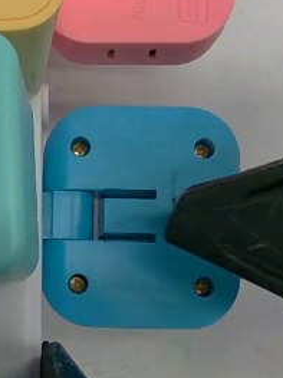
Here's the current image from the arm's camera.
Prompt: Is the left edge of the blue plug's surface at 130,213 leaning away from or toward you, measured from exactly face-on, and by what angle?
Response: toward by 11°

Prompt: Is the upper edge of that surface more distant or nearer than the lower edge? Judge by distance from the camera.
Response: more distant

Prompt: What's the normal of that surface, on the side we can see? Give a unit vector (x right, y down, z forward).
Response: x=0.20, y=-0.18, z=-0.96

